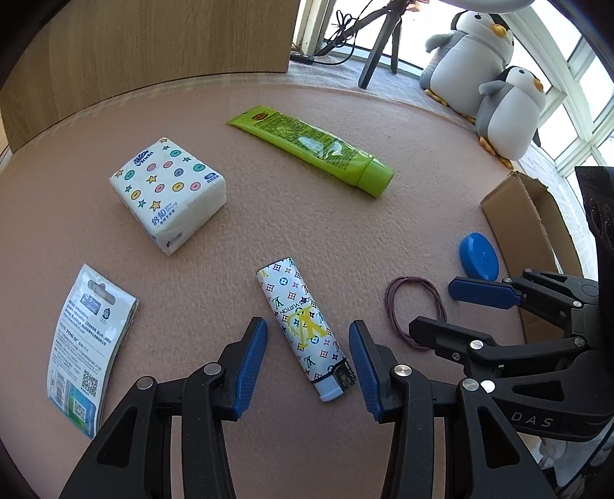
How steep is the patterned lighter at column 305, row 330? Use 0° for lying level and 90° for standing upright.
1 degree
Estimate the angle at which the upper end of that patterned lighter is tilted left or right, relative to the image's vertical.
29 degrees left
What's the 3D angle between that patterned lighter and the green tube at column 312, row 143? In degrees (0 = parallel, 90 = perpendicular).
24 degrees
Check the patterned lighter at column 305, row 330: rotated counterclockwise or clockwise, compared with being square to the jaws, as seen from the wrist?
counterclockwise
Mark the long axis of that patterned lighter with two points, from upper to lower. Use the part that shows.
column 270, row 263 and column 342, row 395
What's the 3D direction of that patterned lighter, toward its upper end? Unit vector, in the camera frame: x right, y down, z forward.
x=-0.47, y=-0.84, z=0.28
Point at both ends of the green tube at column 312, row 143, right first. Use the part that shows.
column 387, row 186 and column 233, row 109
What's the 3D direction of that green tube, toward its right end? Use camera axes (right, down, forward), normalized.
x=0.79, y=0.57, z=-0.23
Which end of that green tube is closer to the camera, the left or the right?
right
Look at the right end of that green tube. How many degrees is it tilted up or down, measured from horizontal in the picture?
26 degrees down
